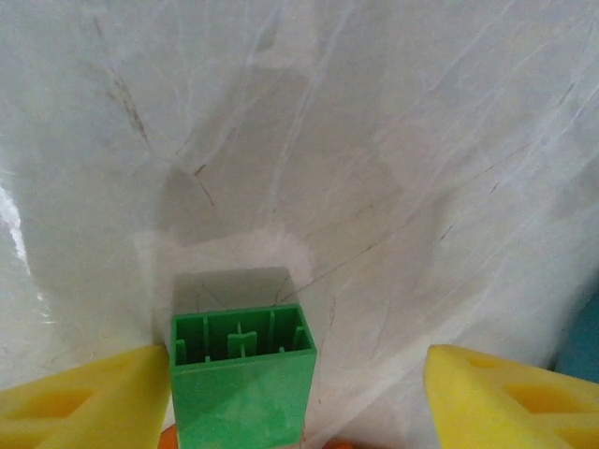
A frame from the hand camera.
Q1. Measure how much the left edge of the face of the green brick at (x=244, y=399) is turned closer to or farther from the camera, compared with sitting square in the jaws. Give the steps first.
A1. Normal (right, down, forward): [0.22, 0.51, -0.83]
Line between the fingertips: [1.00, -0.01, 0.01]
Result: 12° closer

